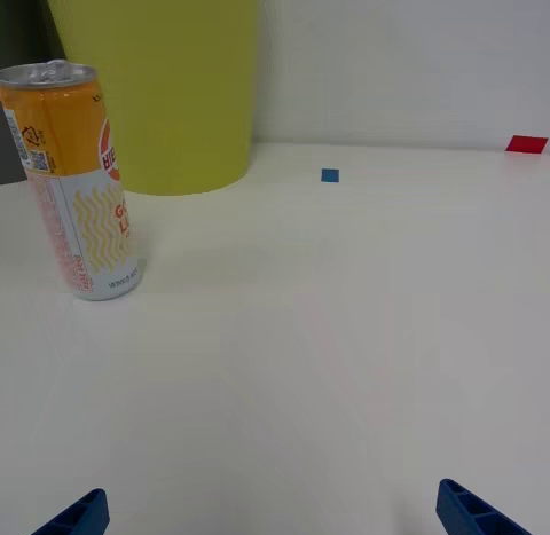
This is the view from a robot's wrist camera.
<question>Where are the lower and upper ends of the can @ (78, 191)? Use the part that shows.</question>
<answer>(109, 298) and (39, 60)</answer>
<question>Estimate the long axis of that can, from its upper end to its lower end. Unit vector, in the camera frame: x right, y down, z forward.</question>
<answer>x=-0.01, y=0.86, z=0.52</answer>
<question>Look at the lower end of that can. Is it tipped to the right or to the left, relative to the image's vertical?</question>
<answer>To the right.</answer>
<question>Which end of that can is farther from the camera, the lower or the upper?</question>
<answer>The lower end.</answer>
